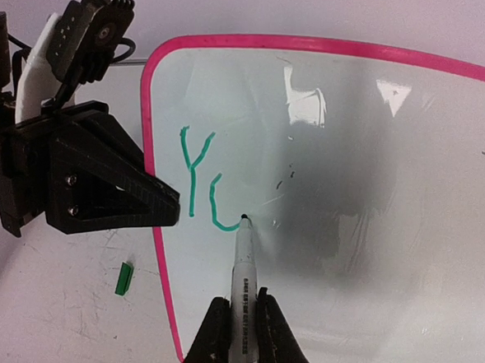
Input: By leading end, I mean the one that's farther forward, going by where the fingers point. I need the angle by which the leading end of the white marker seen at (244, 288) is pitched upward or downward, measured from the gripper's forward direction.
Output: 2° down.
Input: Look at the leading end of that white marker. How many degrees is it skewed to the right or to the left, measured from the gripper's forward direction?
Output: 1° right.
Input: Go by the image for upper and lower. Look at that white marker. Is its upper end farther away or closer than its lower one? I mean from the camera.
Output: Farther away.
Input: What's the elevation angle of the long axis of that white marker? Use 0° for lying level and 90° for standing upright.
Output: 29°.
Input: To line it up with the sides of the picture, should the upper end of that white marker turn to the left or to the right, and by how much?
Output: 0°.
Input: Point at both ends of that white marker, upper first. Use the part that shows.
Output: (244, 215) and (243, 362)
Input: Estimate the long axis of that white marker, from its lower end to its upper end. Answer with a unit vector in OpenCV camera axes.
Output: [0.01, -0.46, 0.89]
